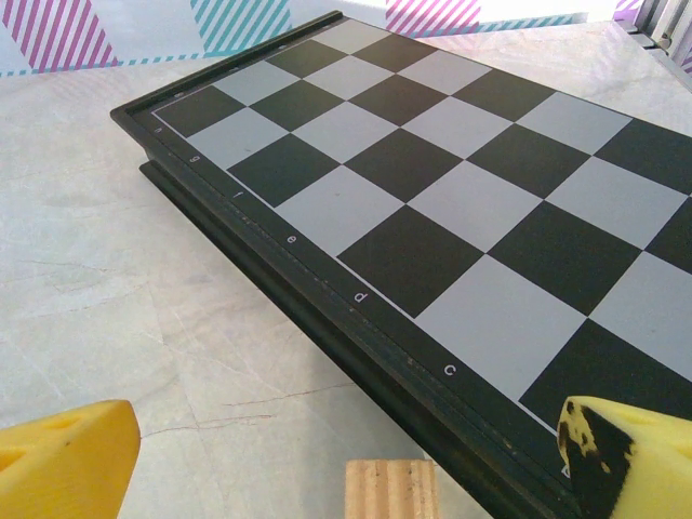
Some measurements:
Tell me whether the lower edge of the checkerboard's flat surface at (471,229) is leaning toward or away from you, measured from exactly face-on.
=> Toward me.
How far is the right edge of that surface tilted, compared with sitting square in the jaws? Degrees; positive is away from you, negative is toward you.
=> -3
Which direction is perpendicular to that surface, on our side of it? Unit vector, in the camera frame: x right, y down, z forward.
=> [-0.07, -0.64, -0.77]
